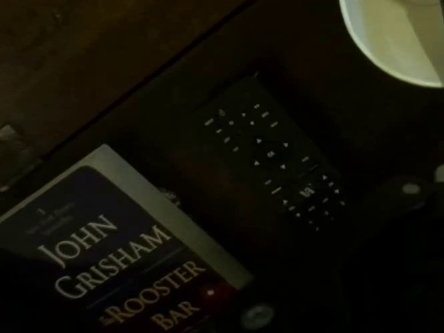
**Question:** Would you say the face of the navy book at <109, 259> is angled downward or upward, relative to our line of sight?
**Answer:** Downward.

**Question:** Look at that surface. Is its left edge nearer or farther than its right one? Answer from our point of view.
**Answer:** Farther.

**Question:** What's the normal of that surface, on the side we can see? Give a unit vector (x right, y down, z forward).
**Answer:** [-0.26, 0.51, -0.82]

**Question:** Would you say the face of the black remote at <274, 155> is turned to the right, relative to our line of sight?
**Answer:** No.

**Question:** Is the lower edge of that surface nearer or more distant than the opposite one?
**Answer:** More distant.

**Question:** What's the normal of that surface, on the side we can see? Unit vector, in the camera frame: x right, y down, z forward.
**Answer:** [-0.31, 0.53, -0.79]

